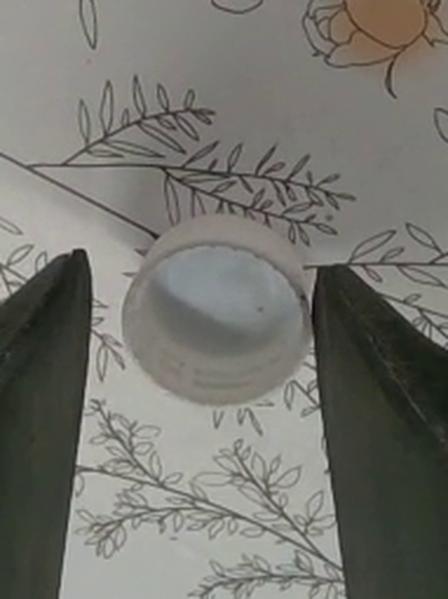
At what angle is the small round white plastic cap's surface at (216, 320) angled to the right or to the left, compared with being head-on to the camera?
1° right
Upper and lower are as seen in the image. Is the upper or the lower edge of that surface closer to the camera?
upper
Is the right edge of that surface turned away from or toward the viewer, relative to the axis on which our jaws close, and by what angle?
1° away
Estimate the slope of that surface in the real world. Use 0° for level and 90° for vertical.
6°
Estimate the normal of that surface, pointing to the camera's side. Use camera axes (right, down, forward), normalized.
(0.02, 0.39, -0.92)
